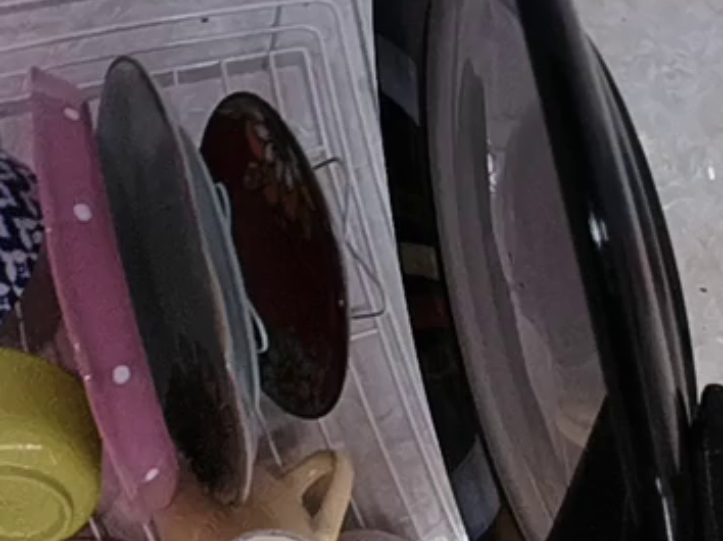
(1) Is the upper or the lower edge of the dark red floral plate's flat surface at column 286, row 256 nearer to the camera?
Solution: upper
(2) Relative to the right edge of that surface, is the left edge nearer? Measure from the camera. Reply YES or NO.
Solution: NO
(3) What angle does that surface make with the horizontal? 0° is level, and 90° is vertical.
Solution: 65 degrees
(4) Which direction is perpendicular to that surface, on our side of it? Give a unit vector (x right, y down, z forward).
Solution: (-0.80, 0.21, -0.57)
